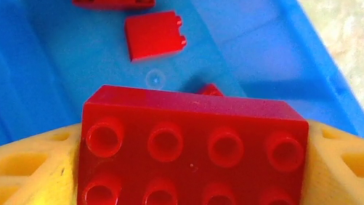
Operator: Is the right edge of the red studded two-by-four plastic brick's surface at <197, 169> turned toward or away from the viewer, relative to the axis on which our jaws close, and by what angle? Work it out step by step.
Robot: Normal (right, down, forward): x=0.01, y=0.26, z=-0.97
Line between the fingertips: x=1.00, y=0.02, z=-0.03
Result: away by 2°
